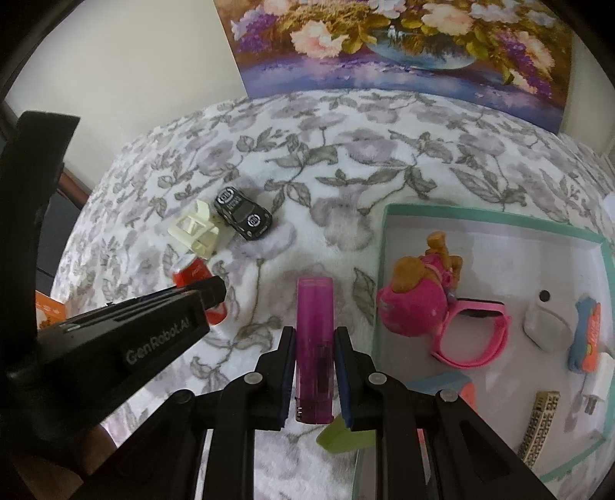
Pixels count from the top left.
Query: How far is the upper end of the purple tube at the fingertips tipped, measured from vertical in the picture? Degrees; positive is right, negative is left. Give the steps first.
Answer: Ends: upper x=314, y=276; lower x=314, y=423
Result: 0
